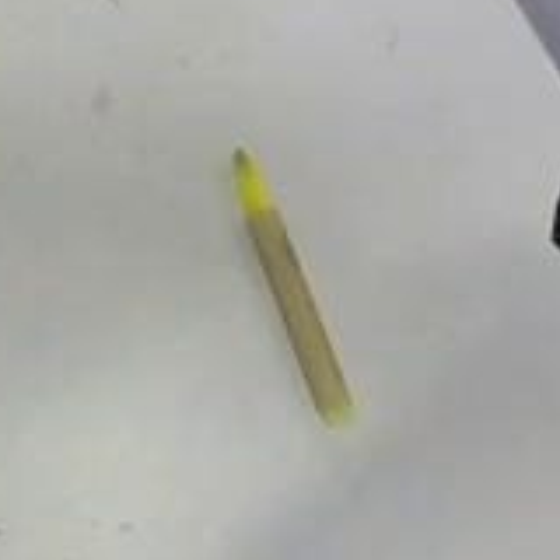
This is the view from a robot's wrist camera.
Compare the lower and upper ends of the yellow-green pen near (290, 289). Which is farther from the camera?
upper
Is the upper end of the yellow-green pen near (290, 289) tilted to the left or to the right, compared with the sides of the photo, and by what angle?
21 deg left
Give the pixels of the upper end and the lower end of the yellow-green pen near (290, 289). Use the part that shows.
(236, 149) and (342, 423)
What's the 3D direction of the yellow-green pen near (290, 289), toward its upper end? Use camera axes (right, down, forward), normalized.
(-0.32, -0.89, 0.32)
